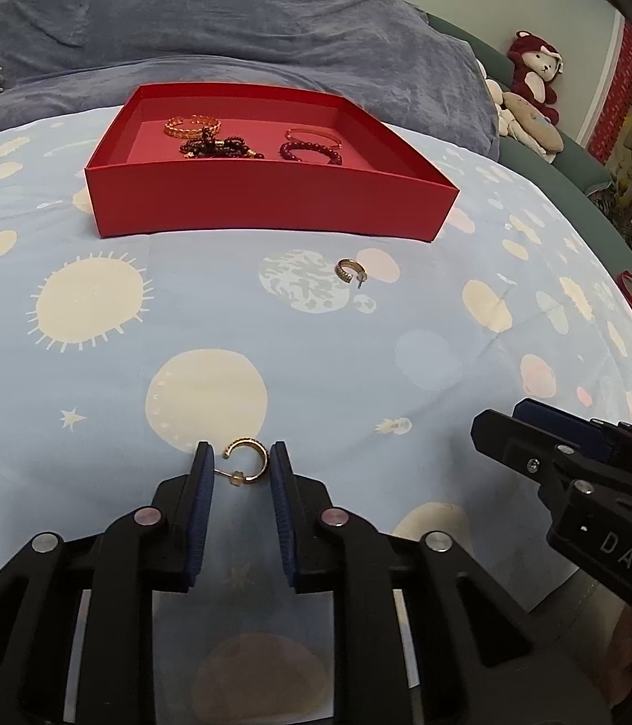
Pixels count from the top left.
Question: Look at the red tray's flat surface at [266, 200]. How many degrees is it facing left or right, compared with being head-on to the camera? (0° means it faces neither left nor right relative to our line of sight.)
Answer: right by 12 degrees

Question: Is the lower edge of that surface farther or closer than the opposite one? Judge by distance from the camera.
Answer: farther

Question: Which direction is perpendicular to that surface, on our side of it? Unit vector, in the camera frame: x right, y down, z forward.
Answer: (0.23, 0.86, -0.46)

